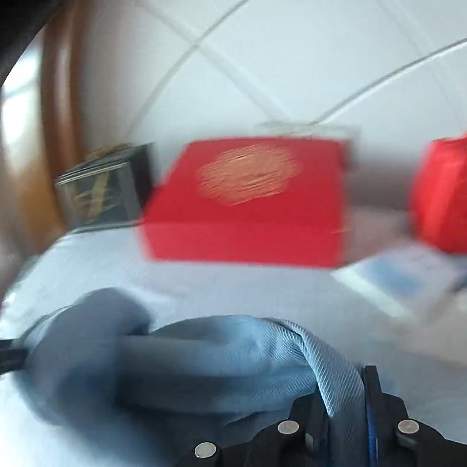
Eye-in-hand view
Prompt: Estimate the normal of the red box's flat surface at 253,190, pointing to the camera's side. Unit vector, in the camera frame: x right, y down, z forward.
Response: x=-0.23, y=-0.59, z=-0.77

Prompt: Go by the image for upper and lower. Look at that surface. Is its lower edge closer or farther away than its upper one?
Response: Closer

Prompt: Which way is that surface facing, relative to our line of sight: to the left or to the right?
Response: Left

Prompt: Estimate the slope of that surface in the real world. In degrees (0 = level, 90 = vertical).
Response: 16 degrees

